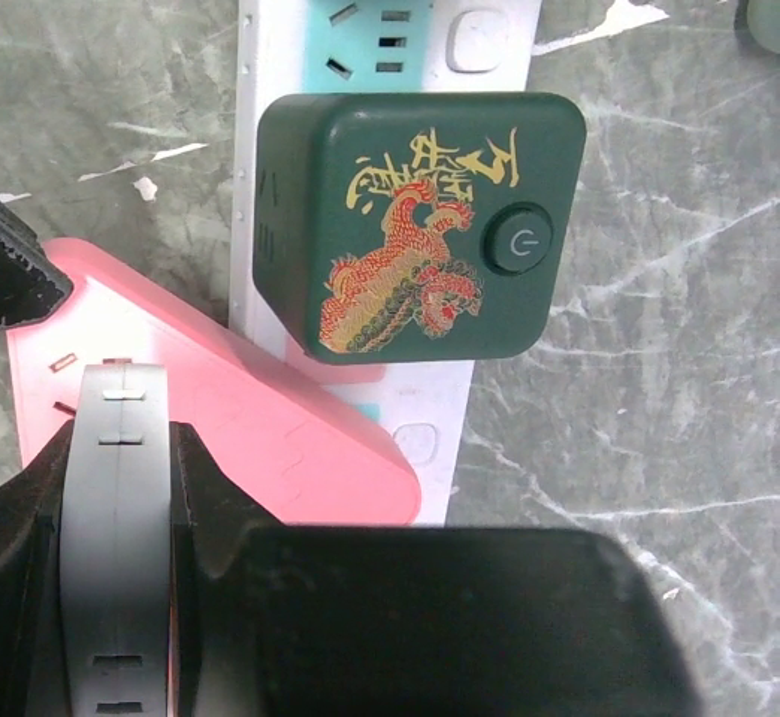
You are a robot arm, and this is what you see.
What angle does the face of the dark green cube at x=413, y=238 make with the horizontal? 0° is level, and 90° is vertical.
15°
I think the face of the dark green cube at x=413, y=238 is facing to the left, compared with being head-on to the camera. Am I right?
no
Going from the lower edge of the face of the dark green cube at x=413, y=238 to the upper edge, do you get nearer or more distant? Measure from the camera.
nearer
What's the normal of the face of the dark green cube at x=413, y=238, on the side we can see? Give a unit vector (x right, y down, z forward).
(0.17, 0.36, -0.92)
